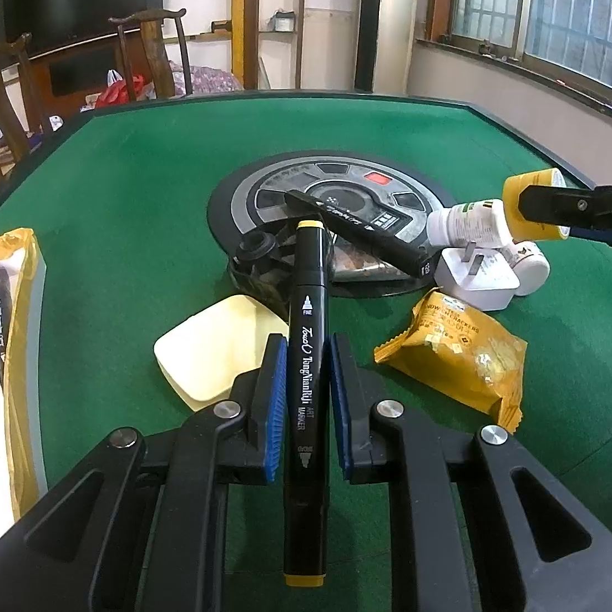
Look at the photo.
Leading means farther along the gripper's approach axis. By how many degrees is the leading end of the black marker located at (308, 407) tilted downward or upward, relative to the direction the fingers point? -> 38 degrees up
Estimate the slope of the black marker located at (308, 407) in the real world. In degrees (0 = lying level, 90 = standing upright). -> 13 degrees
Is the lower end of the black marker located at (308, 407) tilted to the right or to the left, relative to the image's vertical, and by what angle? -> 1 degree left
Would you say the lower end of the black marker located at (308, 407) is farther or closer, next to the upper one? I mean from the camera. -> closer
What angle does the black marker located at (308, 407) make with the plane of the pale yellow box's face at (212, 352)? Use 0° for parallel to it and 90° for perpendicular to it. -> 14 degrees
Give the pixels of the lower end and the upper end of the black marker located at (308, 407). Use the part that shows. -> (304, 587) and (310, 221)
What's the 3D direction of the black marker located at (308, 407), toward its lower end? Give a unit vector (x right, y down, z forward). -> [-0.02, 0.88, -0.47]
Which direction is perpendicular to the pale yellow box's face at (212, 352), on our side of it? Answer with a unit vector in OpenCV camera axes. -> [0.12, -0.67, -0.74]
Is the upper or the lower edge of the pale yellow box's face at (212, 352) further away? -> upper
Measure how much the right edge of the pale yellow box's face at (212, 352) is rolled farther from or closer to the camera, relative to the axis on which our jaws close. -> 6 degrees farther
